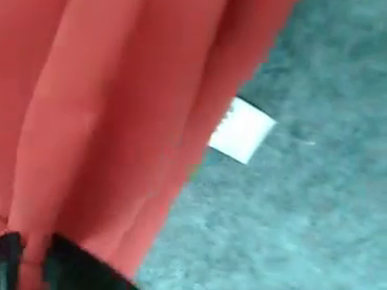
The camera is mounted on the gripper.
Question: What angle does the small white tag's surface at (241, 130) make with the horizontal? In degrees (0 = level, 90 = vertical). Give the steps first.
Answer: Normal (right, down, forward): x=0.16, y=0.29, z=-0.94
Up: x=0.14, y=0.29, z=-0.95
Result: 1°

